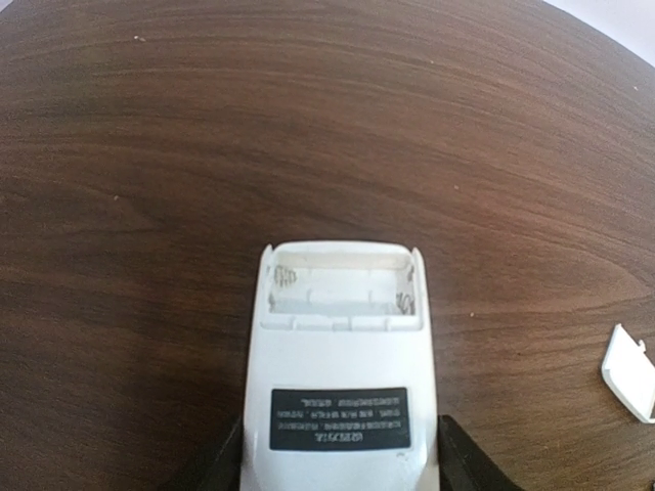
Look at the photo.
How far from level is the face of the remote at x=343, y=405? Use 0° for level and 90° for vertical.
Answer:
14 degrees
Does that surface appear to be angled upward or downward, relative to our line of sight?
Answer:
up
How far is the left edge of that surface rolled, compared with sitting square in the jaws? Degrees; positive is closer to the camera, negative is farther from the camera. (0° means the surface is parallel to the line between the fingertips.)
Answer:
0
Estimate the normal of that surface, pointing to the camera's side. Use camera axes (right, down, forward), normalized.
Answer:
(-0.02, -0.61, -0.79)
